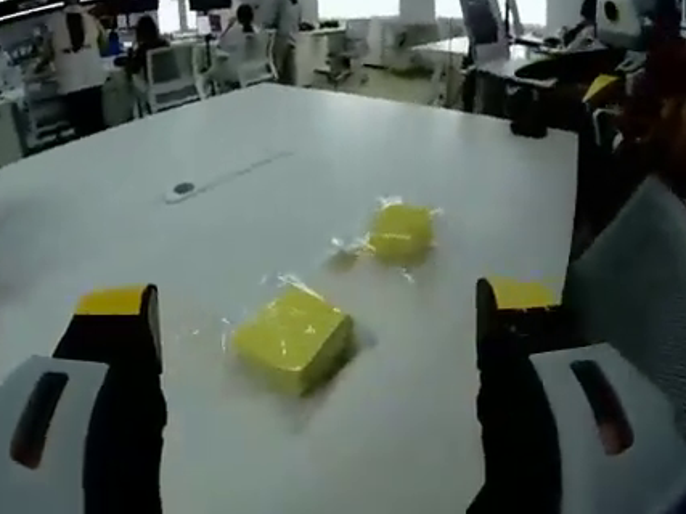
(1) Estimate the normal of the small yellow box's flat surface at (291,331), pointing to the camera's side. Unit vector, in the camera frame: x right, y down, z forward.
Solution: [-0.05, -0.74, -0.67]
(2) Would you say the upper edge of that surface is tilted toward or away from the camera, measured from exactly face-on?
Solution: Away.
